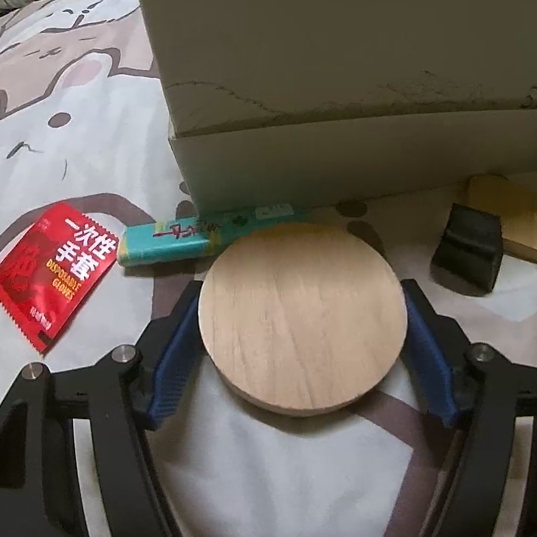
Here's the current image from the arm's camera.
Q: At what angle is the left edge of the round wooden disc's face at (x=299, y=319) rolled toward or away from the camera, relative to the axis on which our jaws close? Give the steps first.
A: Normal (right, down, forward): (-0.05, -0.51, -0.86)
Line between the fingertips: (1.00, 0.01, -0.07)
Result: 0°
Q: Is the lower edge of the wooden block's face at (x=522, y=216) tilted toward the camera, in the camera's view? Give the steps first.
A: Normal (right, down, forward): (-0.11, -0.51, -0.85)
Result: Yes
